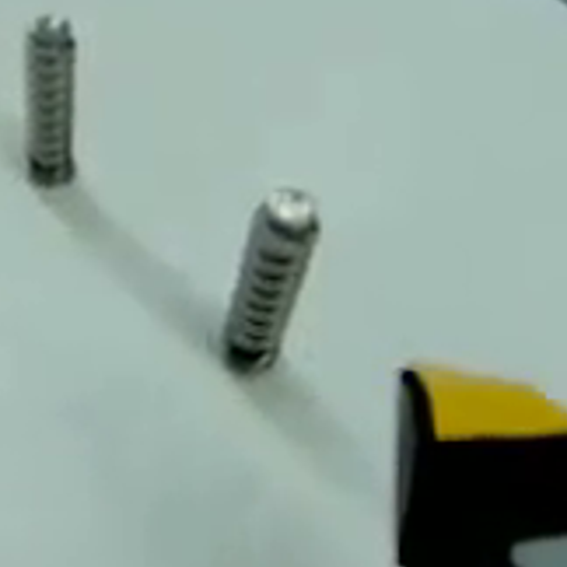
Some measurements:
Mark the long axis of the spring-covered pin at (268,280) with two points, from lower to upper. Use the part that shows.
(241,370) and (294,190)
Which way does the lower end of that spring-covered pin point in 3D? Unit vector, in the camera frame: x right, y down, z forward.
x=-0.19, y=0.65, z=0.74
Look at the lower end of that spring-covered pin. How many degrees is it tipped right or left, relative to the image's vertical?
16° left
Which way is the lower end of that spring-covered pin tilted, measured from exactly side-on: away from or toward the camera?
away from the camera
